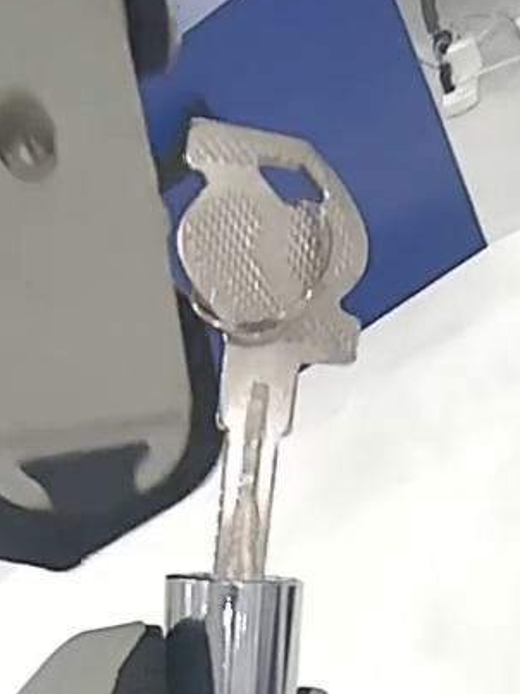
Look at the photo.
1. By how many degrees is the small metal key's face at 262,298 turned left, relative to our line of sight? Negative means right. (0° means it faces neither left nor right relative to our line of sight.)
-15
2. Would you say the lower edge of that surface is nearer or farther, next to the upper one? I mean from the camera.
nearer
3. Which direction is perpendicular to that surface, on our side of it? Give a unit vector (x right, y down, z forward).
[0.24, -0.32, -0.92]
